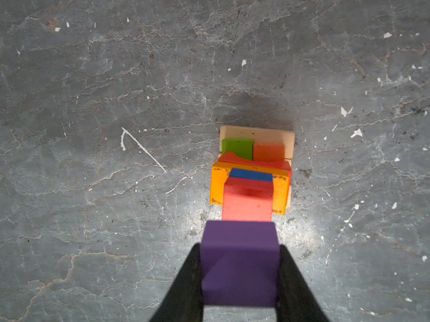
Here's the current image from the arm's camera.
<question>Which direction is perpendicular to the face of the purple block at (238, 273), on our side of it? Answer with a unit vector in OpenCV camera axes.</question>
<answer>(-0.11, 0.29, -0.95)</answer>
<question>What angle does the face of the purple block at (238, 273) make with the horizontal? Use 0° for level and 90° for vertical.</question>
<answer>8°.</answer>
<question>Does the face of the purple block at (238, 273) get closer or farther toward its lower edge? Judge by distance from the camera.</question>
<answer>Farther.</answer>
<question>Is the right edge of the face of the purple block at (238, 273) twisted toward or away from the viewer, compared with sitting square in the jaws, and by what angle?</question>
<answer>0°.</answer>
